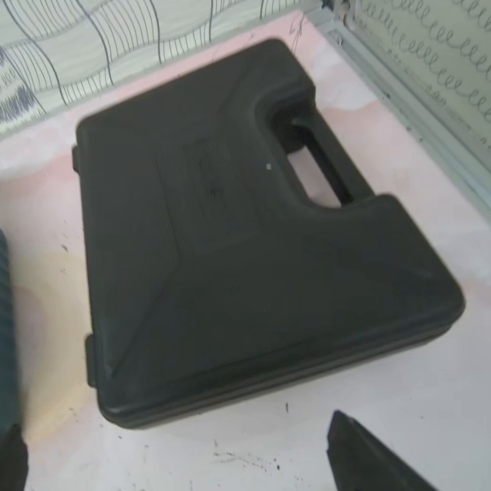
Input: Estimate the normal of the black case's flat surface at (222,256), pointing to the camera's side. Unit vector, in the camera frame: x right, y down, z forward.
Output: [-0.06, -0.49, -0.87]
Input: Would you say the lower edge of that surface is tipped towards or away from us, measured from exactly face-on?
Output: towards
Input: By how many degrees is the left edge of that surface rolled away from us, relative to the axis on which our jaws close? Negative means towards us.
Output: 15
